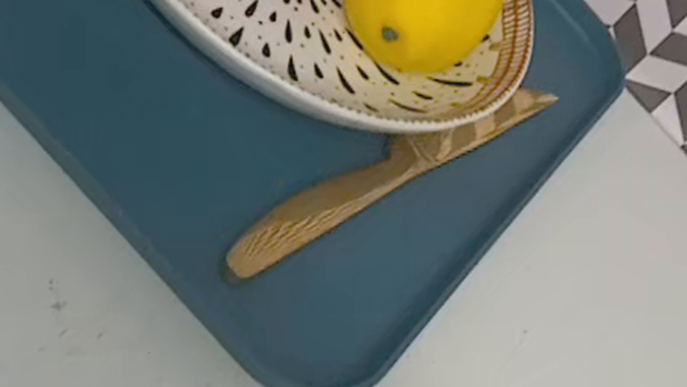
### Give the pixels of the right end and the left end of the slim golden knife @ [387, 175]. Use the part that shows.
[551, 91] and [222, 260]

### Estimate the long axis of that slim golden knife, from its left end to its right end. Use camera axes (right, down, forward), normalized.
[0.65, -0.31, 0.69]

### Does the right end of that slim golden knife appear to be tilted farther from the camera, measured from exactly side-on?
yes

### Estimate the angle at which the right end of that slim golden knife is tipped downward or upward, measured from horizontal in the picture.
upward by 27 degrees

